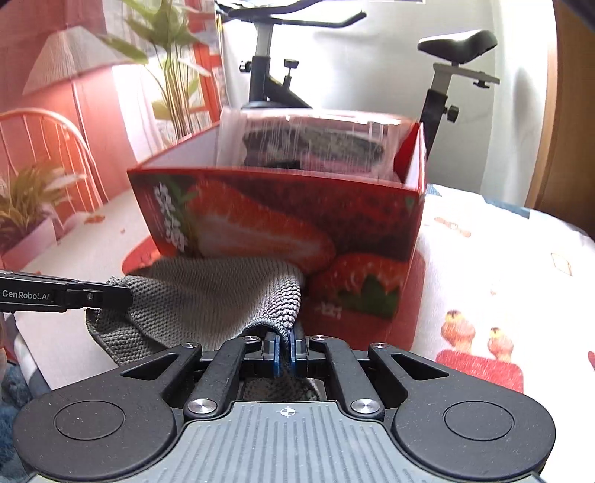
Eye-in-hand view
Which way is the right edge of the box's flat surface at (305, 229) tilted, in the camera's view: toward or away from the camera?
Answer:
Toward the camera.
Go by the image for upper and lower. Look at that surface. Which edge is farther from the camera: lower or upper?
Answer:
The lower edge.
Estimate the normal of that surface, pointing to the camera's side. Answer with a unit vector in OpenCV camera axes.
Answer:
x=-0.40, y=0.58, z=-0.72
